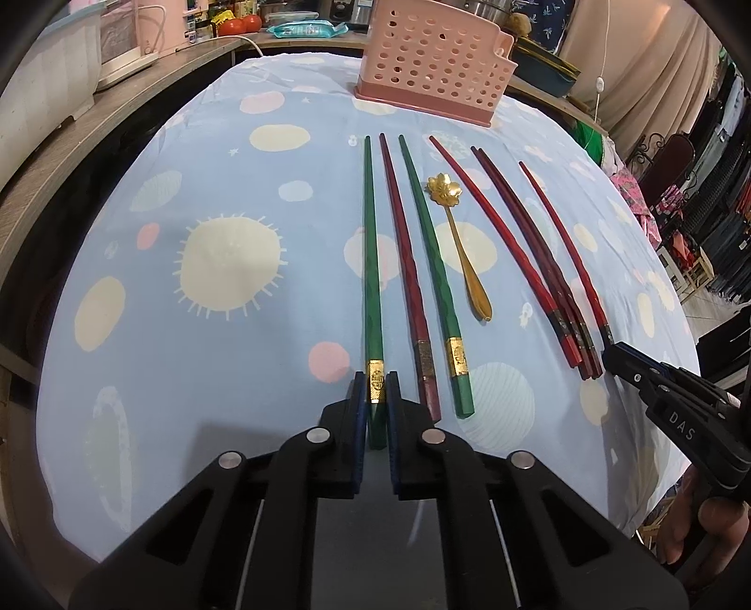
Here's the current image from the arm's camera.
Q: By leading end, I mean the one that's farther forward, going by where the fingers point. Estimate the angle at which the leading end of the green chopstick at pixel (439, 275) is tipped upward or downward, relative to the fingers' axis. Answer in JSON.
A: {"direction": "up", "degrees": 46}
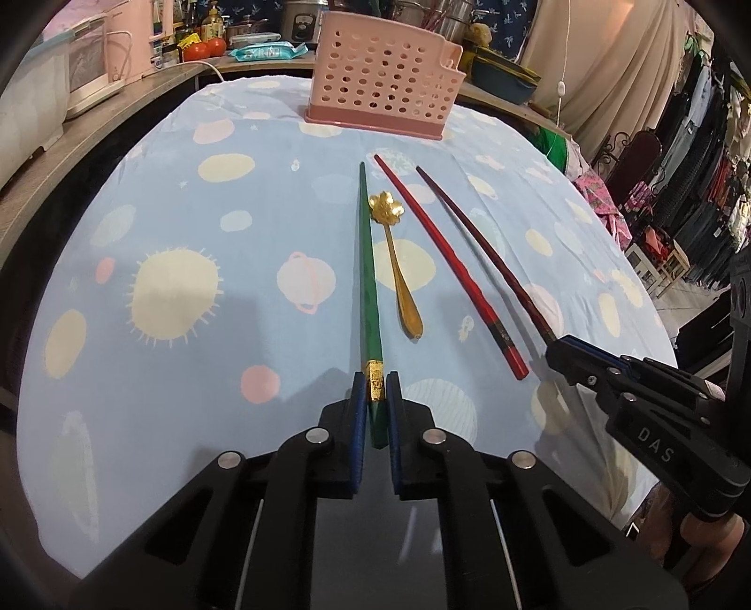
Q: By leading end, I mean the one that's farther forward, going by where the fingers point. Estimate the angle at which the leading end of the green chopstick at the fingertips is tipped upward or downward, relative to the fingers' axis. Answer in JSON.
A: {"direction": "up", "degrees": 38}
